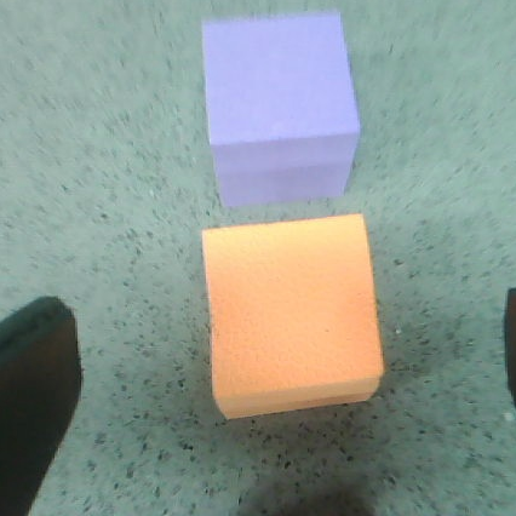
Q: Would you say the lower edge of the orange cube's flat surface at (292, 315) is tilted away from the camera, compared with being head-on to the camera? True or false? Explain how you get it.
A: Normal (right, down, forward): [-0.04, -0.32, -0.95]
Result: false
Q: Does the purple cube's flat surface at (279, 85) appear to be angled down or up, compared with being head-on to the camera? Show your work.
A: Normal (right, down, forward): [-0.04, -0.31, -0.95]
Result: up
